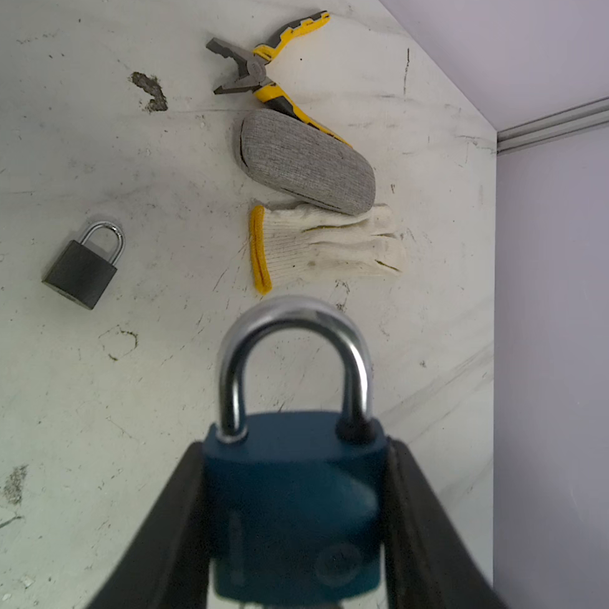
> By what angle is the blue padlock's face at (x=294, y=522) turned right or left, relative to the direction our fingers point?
1 degree right.
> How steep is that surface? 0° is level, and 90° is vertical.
43 degrees.
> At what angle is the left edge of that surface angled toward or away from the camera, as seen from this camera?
2 degrees toward.
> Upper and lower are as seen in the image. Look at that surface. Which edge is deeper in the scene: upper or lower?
Lower.
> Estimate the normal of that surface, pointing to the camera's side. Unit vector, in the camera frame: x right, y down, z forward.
x=0.04, y=0.27, z=-0.96
